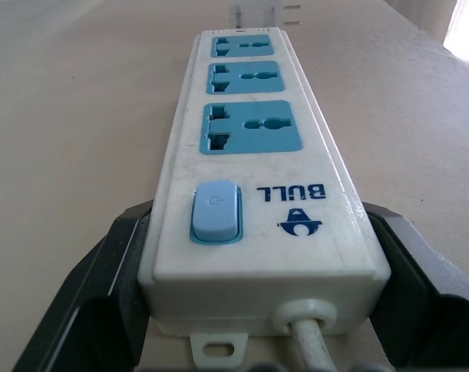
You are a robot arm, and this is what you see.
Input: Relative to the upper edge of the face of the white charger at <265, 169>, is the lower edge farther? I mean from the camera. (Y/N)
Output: N
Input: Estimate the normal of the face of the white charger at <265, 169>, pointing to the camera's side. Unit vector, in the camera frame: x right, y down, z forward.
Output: x=-0.02, y=-0.72, z=-0.69
